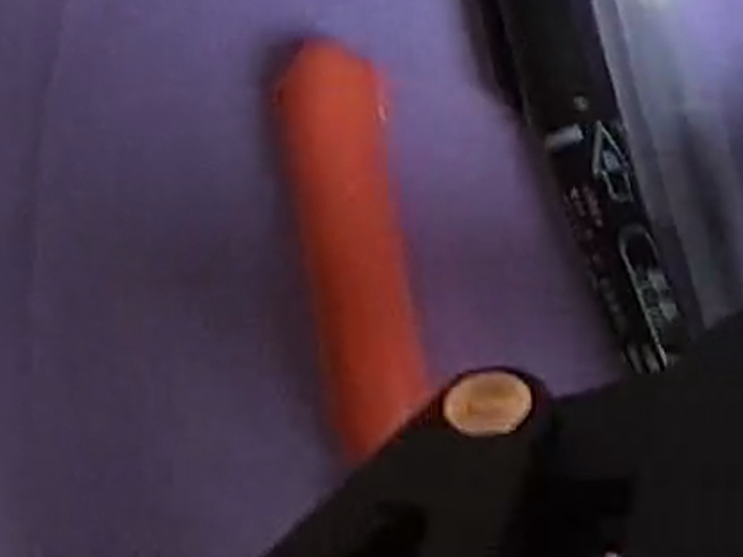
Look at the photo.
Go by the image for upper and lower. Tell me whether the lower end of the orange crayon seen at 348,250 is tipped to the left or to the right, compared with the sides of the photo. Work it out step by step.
Ends: lower 396,458; upper 318,38
Result: Right

